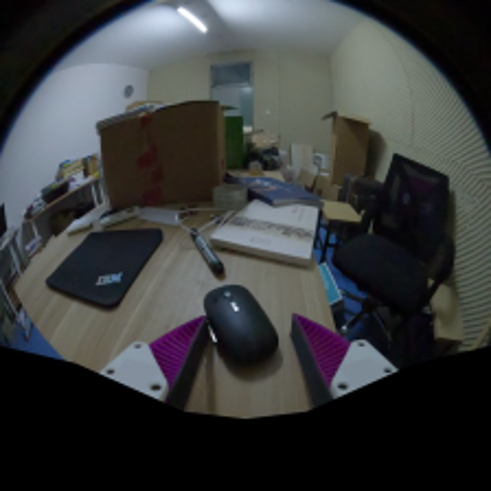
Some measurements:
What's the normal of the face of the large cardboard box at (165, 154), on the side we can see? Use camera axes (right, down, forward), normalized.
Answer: [0.04, 0.53, -0.85]
